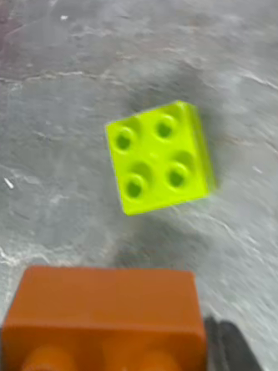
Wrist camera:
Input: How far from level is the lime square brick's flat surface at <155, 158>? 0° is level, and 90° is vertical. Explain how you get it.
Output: Normal (right, down, forward): x=-0.32, y=0.04, z=-0.95
Up: x=-0.34, y=0.05, z=-0.94
Result: 1°
